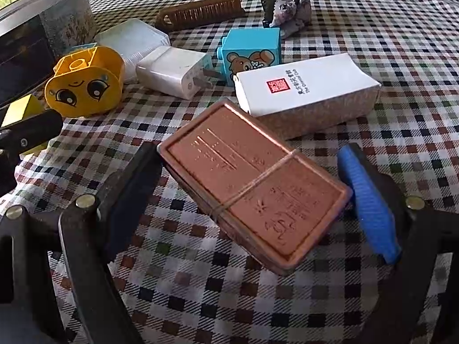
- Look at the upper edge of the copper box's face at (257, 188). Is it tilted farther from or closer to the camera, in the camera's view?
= farther
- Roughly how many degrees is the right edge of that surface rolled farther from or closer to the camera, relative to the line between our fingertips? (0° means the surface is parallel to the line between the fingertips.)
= 1 degree closer
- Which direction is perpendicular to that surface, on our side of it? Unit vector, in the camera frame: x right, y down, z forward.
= [-0.07, -0.44, -0.90]
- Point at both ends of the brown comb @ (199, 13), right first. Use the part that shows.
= (244, 4) and (154, 24)
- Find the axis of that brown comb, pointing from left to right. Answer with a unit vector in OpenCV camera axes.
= [0.97, -0.26, -0.01]
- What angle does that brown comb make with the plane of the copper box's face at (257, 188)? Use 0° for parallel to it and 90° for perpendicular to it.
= 3 degrees
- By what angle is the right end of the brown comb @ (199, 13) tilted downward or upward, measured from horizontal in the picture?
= 13 degrees up
